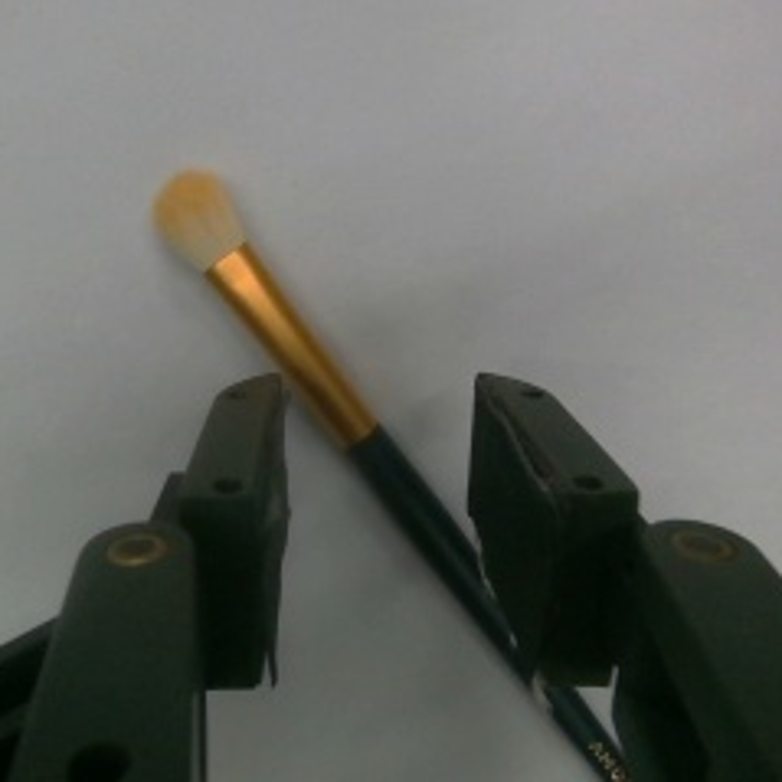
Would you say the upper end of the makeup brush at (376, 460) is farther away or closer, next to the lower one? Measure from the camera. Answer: closer
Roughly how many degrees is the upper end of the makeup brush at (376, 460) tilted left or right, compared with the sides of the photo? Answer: left by 36 deg
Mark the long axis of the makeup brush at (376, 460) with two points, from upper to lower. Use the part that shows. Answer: (171, 180) and (608, 778)
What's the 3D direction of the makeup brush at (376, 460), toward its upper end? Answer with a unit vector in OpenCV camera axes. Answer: [-0.55, -0.79, -0.27]
